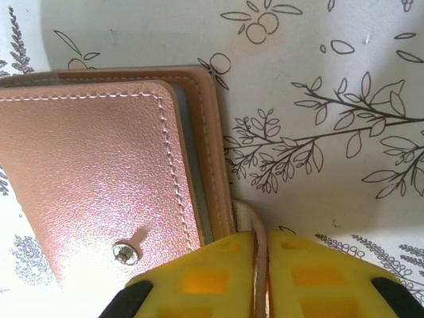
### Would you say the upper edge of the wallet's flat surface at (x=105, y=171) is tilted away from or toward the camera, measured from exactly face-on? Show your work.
Normal (right, down, forward): [-0.36, 0.47, -0.81]
Result: Toward the camera

